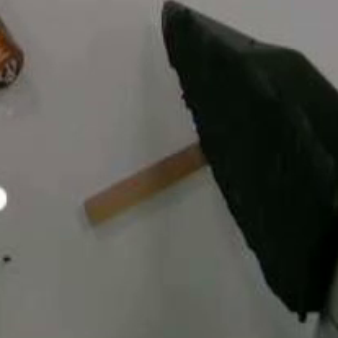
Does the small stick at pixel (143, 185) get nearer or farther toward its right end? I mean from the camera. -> Farther.
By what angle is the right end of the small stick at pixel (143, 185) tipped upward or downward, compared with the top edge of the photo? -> Upward by 29 degrees.
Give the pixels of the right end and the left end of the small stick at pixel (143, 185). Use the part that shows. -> (202, 152) and (87, 215)
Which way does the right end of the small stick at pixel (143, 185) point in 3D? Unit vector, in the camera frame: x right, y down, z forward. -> (0.83, -0.39, 0.40)
